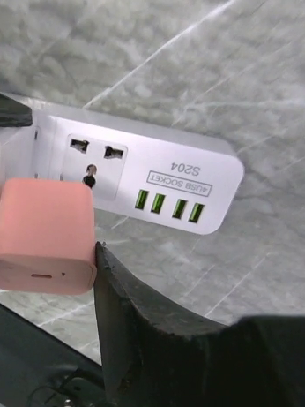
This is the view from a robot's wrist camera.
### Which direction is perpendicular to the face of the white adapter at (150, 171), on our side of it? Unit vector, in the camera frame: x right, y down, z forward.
(0.04, 0.44, -0.90)

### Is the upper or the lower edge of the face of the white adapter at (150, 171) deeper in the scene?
the lower edge

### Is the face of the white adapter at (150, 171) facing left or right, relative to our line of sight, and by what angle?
right by 2°

